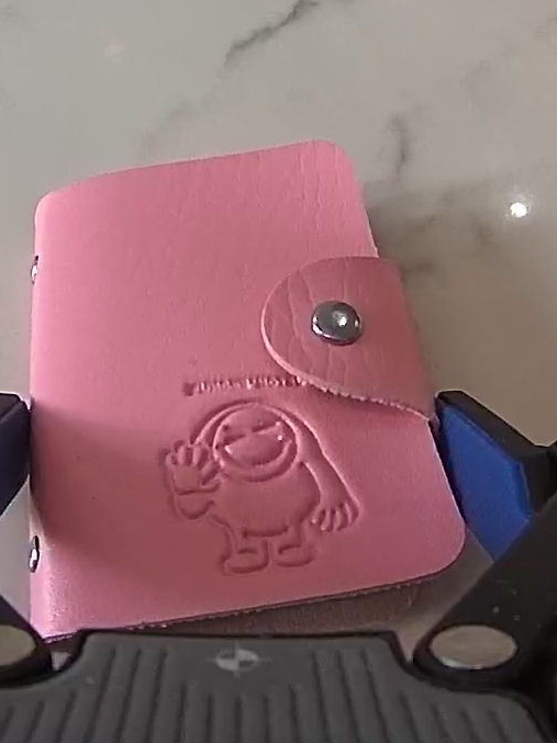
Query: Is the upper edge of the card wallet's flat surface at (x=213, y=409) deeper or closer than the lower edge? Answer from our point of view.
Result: Deeper
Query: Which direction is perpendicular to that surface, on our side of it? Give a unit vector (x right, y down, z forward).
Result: (0.01, -0.47, -0.88)
